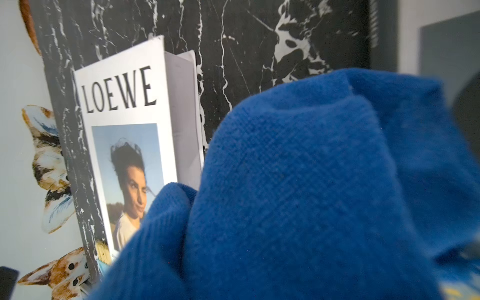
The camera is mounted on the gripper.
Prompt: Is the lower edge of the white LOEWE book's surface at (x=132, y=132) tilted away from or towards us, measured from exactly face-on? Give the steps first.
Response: Normal (right, down, forward): [-0.43, 0.22, -0.88]
Result: Away from us

